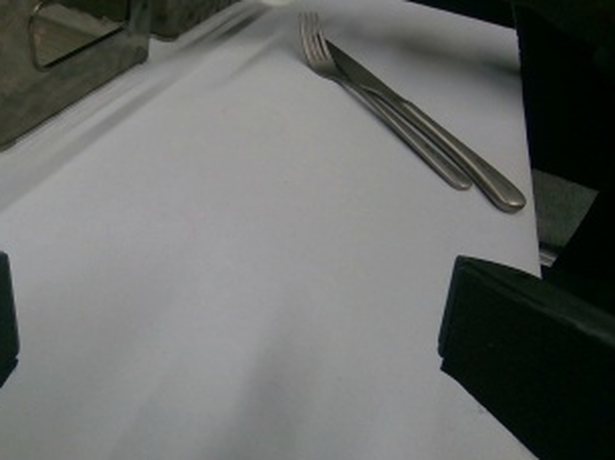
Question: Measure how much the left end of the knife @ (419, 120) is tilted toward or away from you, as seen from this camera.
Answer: away by 32°

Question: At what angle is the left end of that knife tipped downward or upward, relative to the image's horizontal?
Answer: up by 38°

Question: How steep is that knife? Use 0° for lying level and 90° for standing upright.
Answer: 0°

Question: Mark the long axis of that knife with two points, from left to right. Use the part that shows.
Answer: (323, 44) and (525, 204)

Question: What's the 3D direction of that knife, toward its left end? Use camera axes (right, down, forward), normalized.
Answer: [-0.52, -0.70, 0.49]

